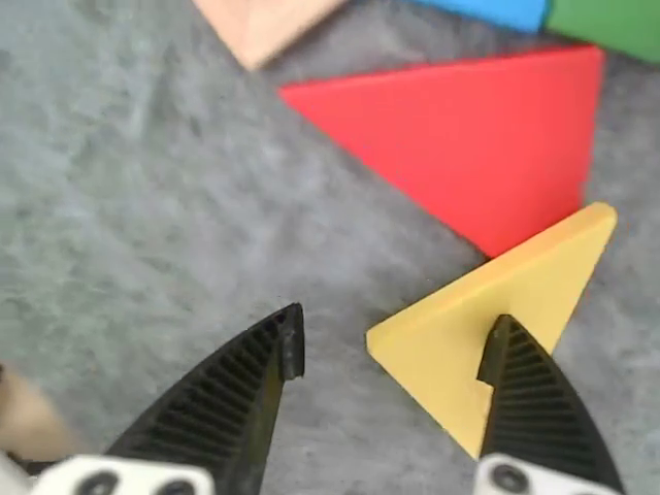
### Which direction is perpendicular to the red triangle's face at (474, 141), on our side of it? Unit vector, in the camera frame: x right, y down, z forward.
x=0.04, y=0.45, z=-0.89

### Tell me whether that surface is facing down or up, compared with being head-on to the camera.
down

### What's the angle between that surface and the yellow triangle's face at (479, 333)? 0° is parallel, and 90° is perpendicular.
7 degrees

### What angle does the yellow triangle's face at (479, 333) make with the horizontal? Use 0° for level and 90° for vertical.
7 degrees

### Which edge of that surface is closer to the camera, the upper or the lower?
upper

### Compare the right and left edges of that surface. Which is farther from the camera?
right

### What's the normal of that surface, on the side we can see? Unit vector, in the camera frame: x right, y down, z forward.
x=0.17, y=0.46, z=-0.87

